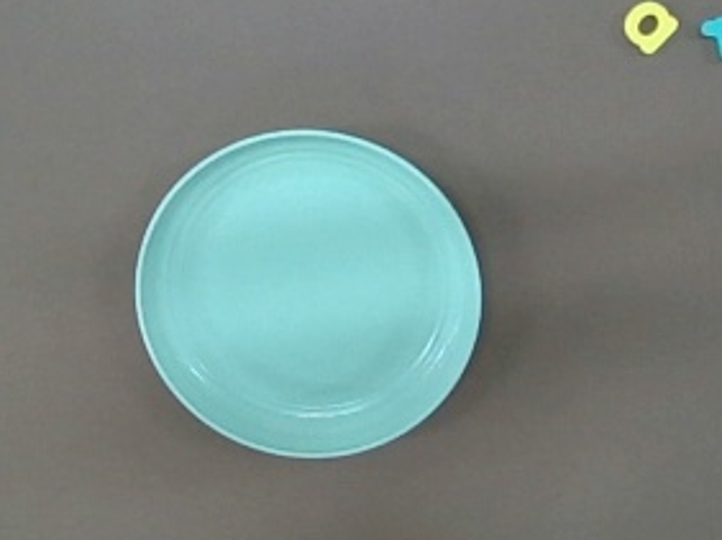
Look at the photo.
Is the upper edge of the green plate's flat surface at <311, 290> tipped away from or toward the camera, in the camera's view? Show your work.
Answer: Normal (right, down, forward): [-0.03, 0.29, -0.96]
Result: Toward the camera.
